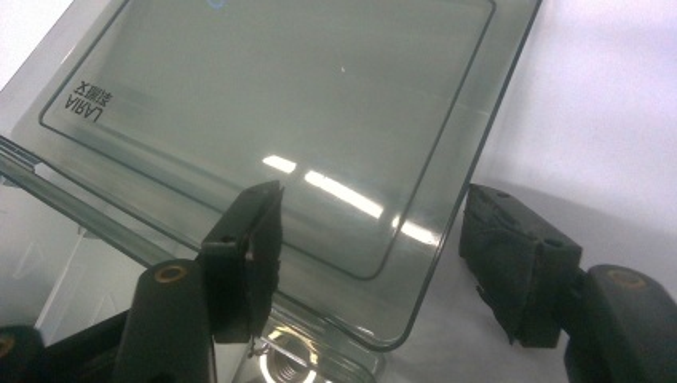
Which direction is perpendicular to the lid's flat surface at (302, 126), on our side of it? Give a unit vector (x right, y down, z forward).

[-0.31, -0.20, -0.93]

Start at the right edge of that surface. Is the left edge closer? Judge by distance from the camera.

no

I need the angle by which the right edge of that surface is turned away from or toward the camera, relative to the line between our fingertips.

19 deg toward the camera

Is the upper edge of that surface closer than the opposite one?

no

